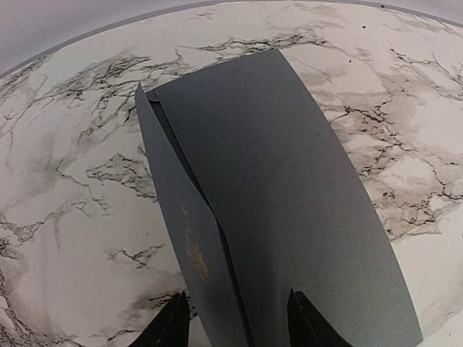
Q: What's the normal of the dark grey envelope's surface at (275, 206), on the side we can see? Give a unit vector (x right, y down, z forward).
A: (-0.08, -0.34, -0.94)
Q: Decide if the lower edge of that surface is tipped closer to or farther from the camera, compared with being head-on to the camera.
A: Closer.
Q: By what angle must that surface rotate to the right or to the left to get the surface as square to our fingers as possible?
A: Turn it right by 4 deg.
